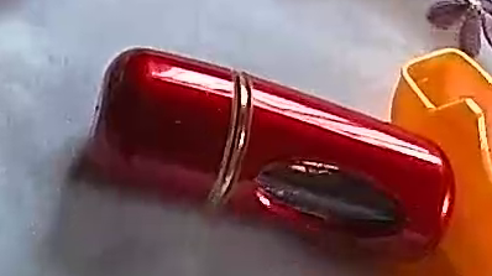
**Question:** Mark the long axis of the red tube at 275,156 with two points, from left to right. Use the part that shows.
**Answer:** 97,108 and 449,214

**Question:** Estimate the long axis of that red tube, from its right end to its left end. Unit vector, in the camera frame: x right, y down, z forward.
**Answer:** x=-0.94, y=-0.24, z=-0.25

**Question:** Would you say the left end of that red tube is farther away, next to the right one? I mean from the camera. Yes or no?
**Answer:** no

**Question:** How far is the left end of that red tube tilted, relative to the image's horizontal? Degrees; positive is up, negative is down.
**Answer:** 17

